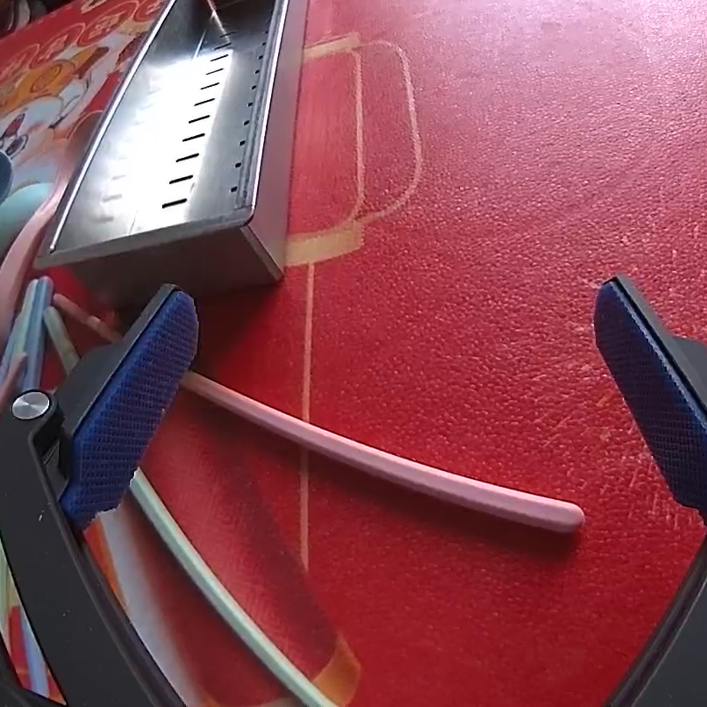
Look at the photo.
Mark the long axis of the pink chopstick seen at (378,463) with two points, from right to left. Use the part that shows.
(582,521) and (184,376)

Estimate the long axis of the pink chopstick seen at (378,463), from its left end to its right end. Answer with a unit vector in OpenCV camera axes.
x=0.84, y=0.27, z=-0.47

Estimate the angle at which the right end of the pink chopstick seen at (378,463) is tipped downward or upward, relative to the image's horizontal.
20° down.

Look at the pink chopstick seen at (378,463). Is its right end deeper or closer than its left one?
Closer.

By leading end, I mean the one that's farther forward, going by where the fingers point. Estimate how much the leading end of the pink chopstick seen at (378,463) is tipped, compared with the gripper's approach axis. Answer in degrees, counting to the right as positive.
-61

